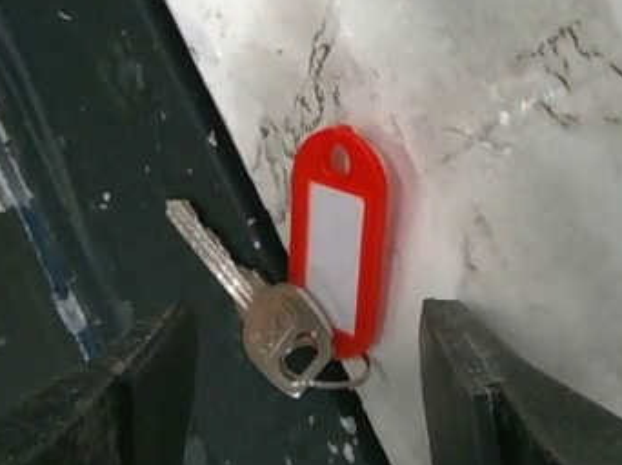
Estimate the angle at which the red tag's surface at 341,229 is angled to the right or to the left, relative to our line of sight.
35 deg to the left.

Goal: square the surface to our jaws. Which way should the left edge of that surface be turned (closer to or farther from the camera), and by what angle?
Turn it 34 deg closer to the camera.

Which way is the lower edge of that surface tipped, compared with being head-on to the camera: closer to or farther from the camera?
Farther from the camera.

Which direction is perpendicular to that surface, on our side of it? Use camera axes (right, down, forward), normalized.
x=-0.58, y=0.29, z=-0.76

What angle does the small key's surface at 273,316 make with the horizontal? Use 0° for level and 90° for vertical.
6 deg.

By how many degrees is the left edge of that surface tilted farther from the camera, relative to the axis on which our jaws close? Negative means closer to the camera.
34

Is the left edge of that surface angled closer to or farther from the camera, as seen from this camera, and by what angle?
40 deg farther from the camera.

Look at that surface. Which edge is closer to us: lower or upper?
The upper edge.

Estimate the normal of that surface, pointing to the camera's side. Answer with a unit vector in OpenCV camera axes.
x=-0.59, y=0.16, z=-0.80

